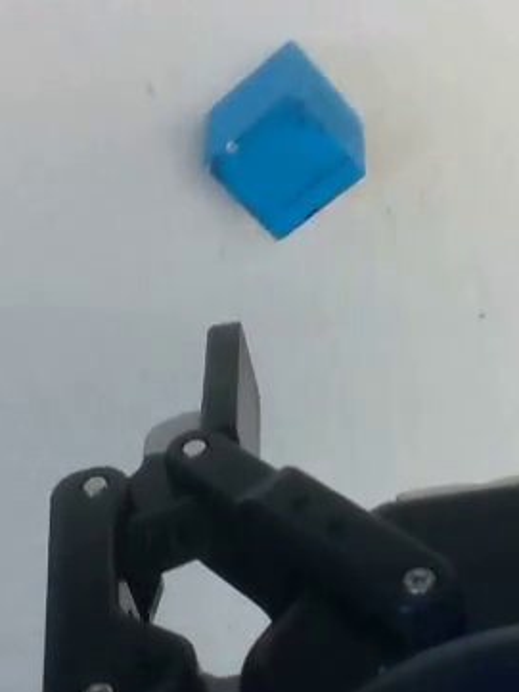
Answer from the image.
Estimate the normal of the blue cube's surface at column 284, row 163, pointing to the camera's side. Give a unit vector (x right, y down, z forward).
(0.01, 0.60, -0.80)

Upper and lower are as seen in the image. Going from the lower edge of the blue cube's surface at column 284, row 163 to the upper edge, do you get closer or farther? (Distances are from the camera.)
Closer.

